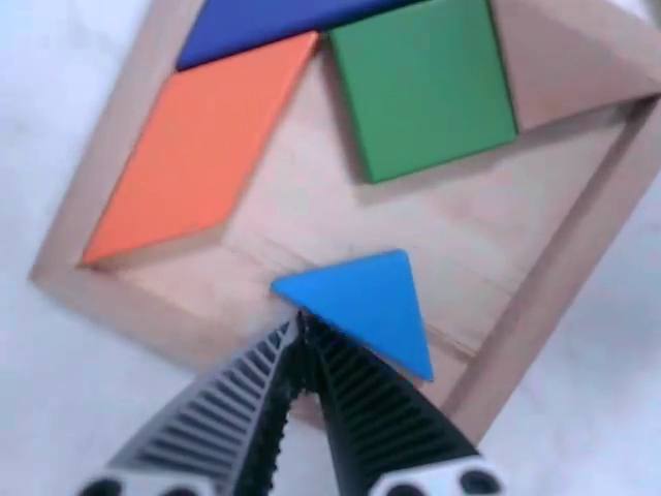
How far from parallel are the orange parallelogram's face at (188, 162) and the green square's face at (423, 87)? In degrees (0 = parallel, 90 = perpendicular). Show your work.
Normal (right, down, forward): [-0.03, 0.11, -0.99]
Other normal: [0.01, 0.13, -0.99]
Result: 3 deg.

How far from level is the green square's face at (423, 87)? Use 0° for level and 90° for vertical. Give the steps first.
Normal (right, down, forward): [0.01, 0.13, -0.99]
Up: [-0.01, 0.14, -0.99]
Result: 1 deg.

